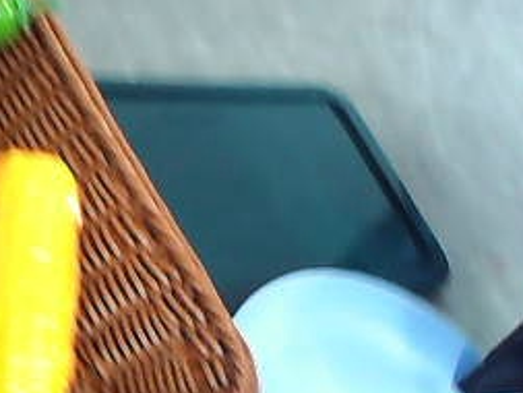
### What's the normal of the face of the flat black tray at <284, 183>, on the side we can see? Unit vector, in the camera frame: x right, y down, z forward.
[0.54, -0.61, -0.58]

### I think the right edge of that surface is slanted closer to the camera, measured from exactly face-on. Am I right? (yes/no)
no

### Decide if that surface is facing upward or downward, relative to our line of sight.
up

